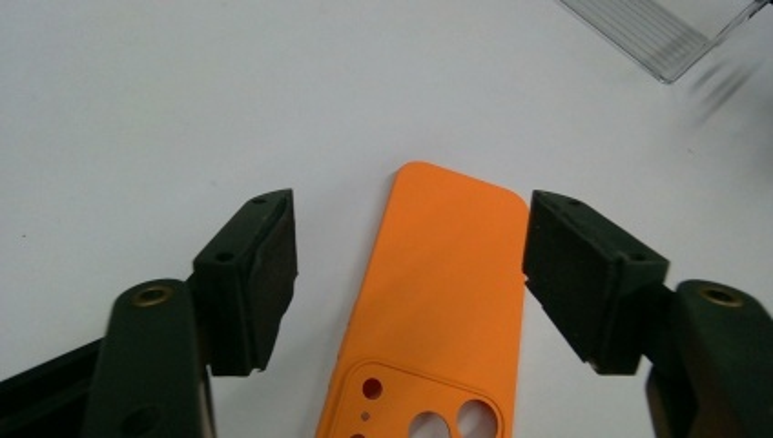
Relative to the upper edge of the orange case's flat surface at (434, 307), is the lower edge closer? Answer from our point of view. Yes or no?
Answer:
Yes
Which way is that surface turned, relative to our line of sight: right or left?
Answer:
Right
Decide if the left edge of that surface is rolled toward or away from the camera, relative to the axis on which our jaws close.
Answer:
Toward
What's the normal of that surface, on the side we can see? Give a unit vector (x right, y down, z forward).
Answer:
(0.19, -0.47, -0.86)
